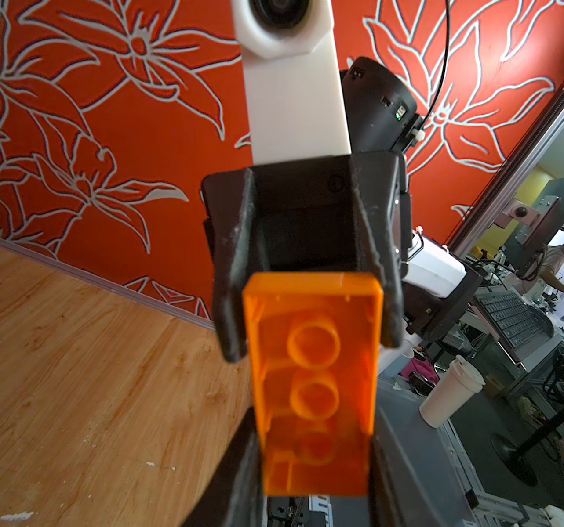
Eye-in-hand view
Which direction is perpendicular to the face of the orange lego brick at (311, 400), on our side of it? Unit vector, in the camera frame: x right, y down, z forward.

x=-0.10, y=0.25, z=-0.96

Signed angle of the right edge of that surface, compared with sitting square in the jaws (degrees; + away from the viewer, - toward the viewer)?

0

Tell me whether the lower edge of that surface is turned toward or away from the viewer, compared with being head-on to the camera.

away

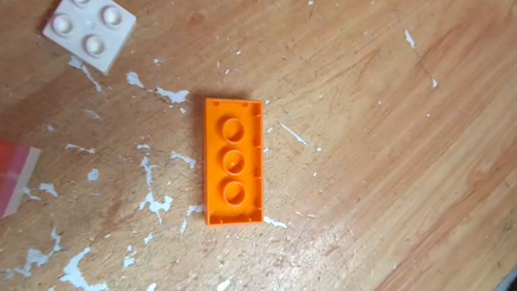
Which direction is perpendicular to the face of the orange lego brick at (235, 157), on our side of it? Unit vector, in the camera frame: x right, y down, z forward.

x=0.28, y=-0.05, z=-0.96

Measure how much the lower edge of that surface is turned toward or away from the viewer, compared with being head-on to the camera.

2° toward

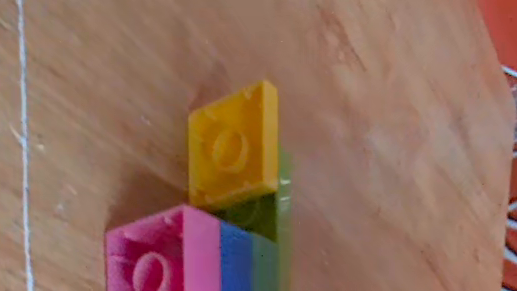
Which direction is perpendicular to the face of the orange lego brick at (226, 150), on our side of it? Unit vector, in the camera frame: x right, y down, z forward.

x=-0.41, y=-0.31, z=-0.86

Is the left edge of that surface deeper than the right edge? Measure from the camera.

yes

